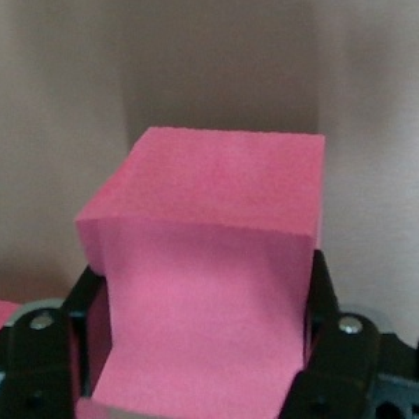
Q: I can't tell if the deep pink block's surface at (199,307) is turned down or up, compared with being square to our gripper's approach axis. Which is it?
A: Down.
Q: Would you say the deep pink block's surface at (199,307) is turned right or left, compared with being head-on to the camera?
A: Left.
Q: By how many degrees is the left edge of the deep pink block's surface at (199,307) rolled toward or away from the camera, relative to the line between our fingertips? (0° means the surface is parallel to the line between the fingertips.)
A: 8 degrees away.
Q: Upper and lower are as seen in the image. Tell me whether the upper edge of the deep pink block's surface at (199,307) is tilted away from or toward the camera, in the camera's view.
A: Toward.
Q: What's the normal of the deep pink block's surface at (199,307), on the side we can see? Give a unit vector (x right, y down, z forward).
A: [-0.20, 0.50, -0.84]
